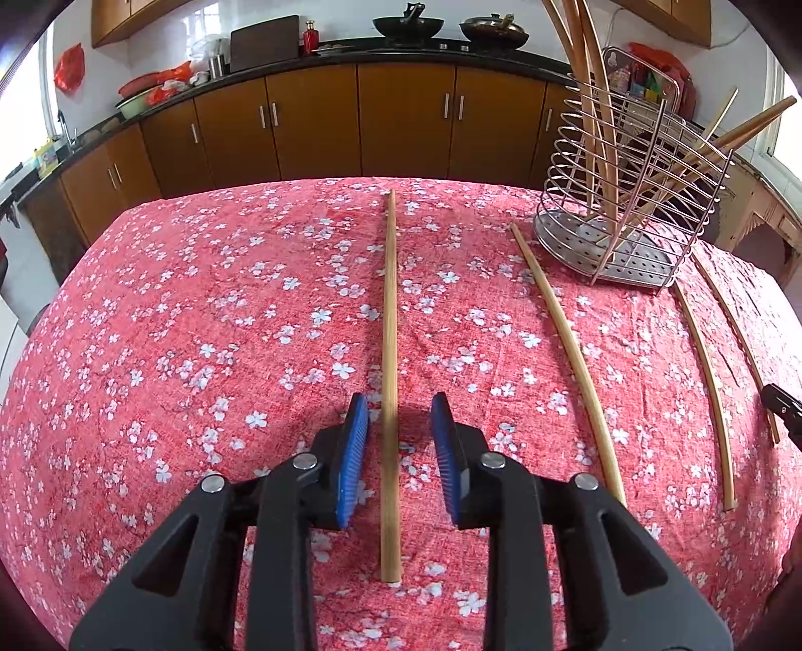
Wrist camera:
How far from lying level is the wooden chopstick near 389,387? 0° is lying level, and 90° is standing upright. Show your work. Ends: lower 390,582; upper 391,189
Axis, upper to lower (right, down, forward): [0.02, 0.77, -0.63]
Up: [0.02, -0.63, -0.78]
Result: 0 degrees
